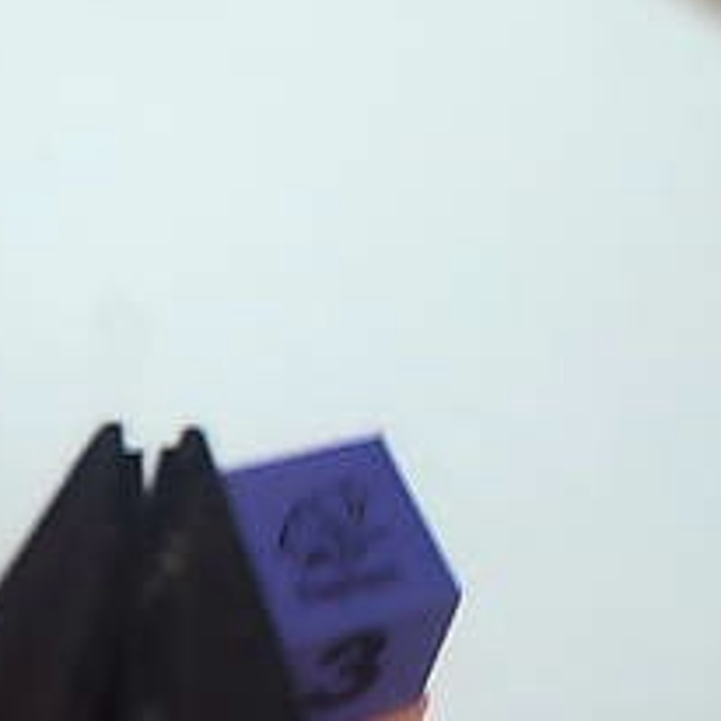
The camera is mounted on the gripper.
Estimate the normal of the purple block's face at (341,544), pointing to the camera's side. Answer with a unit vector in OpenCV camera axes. [0.20, -0.65, -0.73]
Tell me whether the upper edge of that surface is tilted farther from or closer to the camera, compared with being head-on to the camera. Farther.
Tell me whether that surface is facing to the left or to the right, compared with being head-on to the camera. Right.
